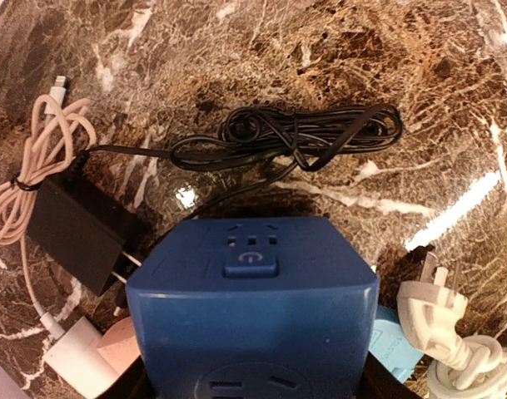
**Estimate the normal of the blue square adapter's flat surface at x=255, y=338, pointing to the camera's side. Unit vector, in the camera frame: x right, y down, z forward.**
(-0.02, 0.18, -0.98)

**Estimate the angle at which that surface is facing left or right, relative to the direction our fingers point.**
left by 1 deg

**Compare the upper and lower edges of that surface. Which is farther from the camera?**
the lower edge

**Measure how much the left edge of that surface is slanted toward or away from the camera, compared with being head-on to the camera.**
away from the camera by 1 deg

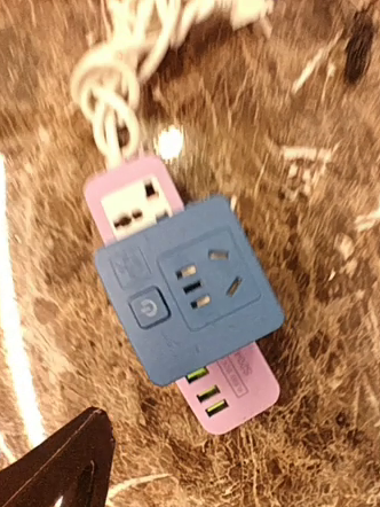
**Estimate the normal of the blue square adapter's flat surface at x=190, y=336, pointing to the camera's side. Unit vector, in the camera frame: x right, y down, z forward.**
(0.05, -0.11, -0.99)

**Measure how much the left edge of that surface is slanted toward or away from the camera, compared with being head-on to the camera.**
toward the camera by 3 deg

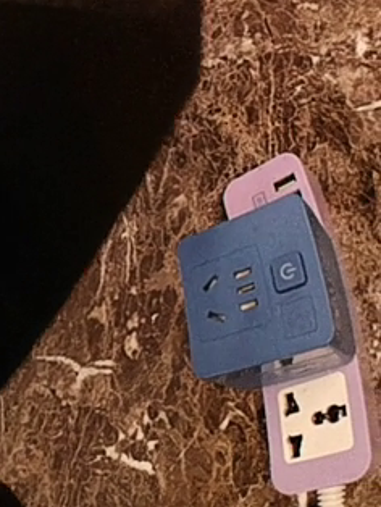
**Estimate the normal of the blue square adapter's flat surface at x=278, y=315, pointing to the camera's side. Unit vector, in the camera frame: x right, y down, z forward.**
(-0.42, -0.25, -0.87)

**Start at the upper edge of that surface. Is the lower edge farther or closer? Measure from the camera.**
closer

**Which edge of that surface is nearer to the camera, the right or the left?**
the right edge

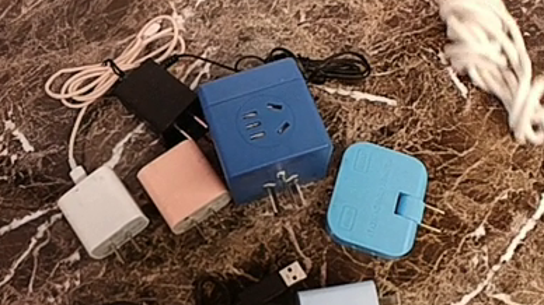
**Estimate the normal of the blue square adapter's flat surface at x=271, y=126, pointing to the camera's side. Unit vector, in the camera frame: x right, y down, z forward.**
(-0.04, -0.34, -0.94)

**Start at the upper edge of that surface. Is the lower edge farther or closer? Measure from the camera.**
closer

